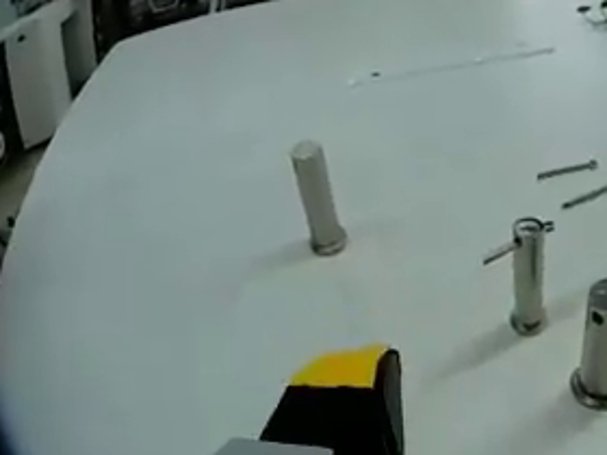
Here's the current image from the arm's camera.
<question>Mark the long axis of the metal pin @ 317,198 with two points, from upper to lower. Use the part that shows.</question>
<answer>304,141 and 332,254</answer>
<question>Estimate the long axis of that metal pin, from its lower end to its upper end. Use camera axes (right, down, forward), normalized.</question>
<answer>(-0.25, -0.78, -0.58)</answer>
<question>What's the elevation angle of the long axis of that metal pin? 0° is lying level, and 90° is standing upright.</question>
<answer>89 degrees.</answer>
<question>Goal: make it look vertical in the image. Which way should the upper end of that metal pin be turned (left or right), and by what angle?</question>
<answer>Turn it 14 degrees right.</answer>
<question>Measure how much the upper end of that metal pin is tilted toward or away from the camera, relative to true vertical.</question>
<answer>1 degree away.</answer>
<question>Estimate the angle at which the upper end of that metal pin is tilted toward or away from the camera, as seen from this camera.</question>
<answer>33 degrees toward.</answer>
